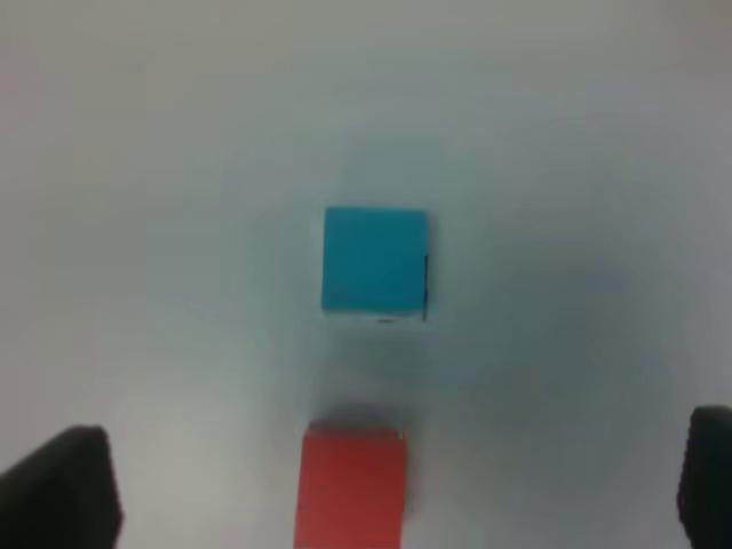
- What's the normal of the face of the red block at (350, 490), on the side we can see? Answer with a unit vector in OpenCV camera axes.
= x=0.03, y=-0.11, z=-0.99
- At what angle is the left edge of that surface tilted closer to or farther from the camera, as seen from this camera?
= closer by 1°
